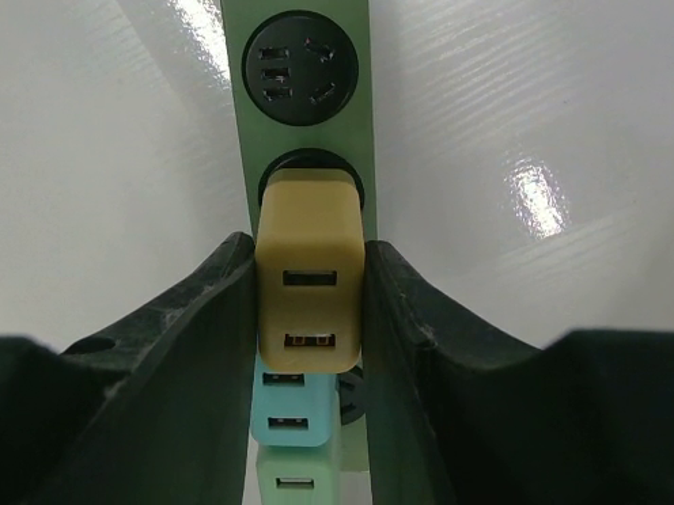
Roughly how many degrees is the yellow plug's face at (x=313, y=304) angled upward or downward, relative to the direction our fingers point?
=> Up by 32 deg
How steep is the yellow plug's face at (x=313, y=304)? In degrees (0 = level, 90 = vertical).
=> 7 deg
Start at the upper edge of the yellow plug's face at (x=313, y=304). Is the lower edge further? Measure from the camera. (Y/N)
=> Y
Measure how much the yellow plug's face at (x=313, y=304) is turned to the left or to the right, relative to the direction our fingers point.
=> Right by 2 deg
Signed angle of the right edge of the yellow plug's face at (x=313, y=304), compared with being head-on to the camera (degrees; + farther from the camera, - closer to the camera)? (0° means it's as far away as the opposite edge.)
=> 1
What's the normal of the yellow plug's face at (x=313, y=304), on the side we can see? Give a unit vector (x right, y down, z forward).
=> (0.06, 0.45, -0.89)
